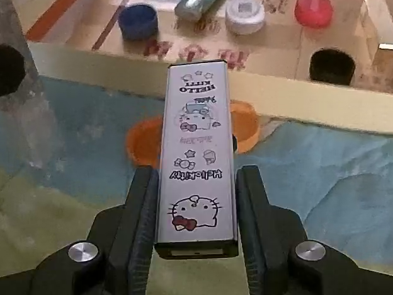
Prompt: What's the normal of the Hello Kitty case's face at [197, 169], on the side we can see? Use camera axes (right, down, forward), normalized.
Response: x=-0.10, y=-0.56, z=-0.82

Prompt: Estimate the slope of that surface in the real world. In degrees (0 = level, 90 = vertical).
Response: 3°

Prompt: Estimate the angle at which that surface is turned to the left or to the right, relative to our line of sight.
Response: 6° to the left

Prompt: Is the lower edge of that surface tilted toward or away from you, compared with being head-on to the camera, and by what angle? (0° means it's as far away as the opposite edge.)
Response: 31° toward me

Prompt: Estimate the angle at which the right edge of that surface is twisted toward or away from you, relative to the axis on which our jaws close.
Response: 5° toward me

